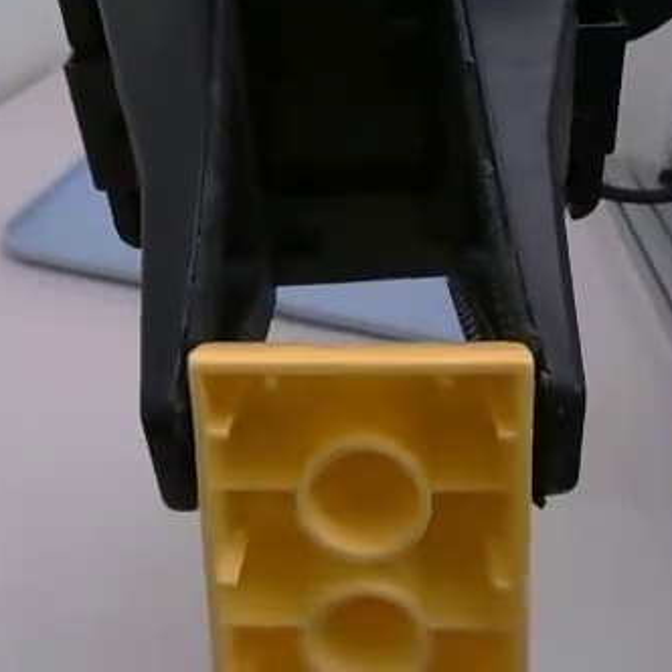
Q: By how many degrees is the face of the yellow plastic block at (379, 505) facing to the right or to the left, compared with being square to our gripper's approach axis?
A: Left by 3°
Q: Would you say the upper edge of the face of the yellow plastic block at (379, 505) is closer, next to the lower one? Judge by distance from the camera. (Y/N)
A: Y
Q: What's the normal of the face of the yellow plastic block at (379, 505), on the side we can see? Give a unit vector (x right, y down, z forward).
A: (-0.04, 0.28, -0.96)
